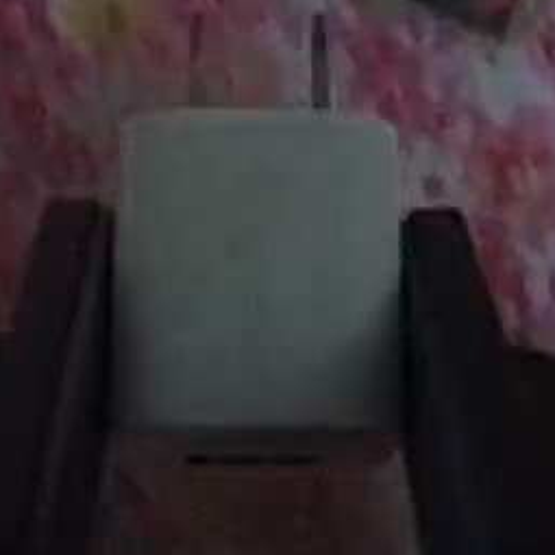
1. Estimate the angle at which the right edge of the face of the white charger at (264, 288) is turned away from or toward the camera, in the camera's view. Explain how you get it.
Normal (right, down, forward): (0.00, -0.23, -0.97)
Result: 1° toward
